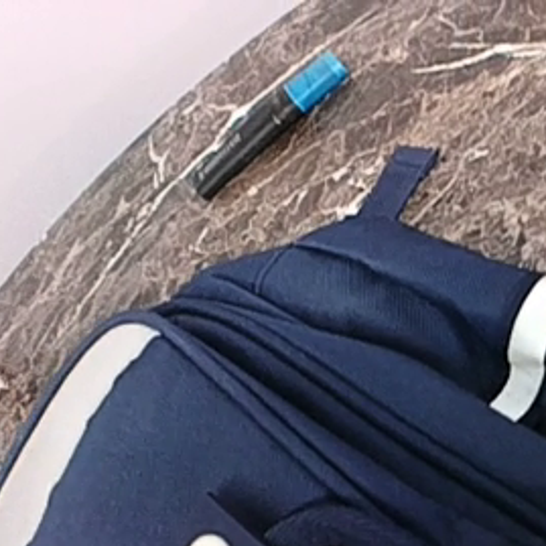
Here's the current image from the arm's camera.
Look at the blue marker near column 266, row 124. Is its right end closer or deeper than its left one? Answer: Closer.
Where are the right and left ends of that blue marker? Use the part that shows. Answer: column 340, row 60 and column 197, row 191
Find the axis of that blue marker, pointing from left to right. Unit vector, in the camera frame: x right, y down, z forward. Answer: x=0.70, y=-0.66, z=-0.26
